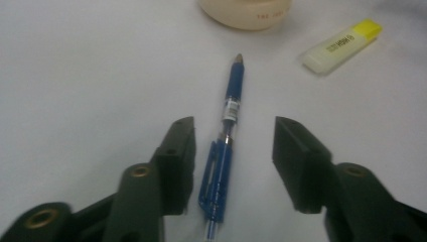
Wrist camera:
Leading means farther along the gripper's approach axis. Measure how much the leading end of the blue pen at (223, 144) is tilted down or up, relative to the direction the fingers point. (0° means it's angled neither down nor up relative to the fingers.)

up by 41°

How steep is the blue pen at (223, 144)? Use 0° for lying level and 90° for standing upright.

3°

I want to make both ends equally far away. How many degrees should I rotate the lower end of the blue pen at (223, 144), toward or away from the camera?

turn it away from the camera by 31°

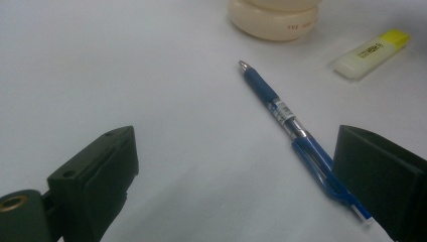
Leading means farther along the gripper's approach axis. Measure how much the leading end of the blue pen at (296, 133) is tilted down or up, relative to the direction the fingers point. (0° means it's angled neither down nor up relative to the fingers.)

up by 37°

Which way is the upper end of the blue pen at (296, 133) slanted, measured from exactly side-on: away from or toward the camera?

away from the camera

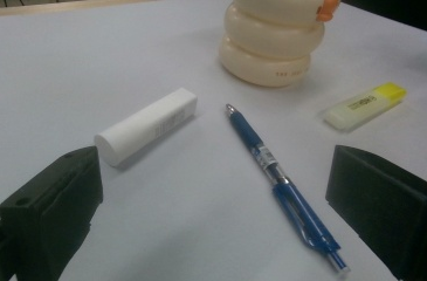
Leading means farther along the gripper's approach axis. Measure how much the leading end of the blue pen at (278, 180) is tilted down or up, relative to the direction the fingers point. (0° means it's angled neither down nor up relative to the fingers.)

up by 31°

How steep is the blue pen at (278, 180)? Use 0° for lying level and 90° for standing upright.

1°

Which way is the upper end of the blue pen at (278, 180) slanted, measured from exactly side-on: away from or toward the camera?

away from the camera

